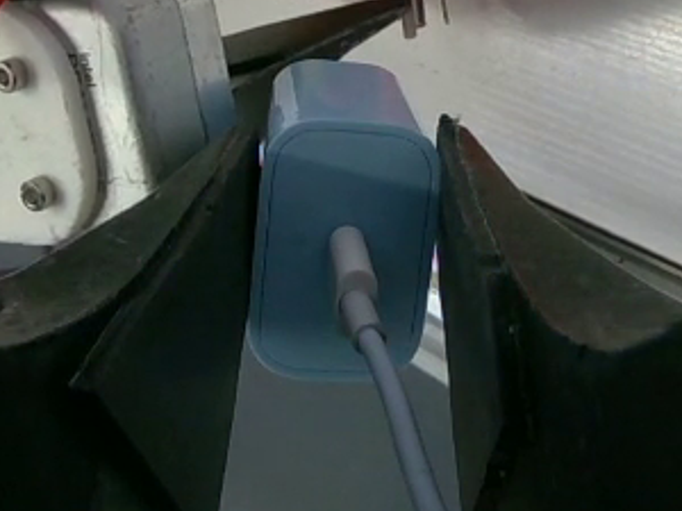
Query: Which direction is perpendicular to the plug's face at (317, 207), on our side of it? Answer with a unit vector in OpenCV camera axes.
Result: (0.10, 0.36, -0.93)
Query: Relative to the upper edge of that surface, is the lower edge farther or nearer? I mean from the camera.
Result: farther
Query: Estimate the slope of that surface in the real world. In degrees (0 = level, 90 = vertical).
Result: 48°
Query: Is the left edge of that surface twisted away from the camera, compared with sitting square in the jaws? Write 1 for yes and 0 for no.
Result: 0
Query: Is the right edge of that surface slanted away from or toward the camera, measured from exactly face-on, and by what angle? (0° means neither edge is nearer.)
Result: away from the camera by 5°
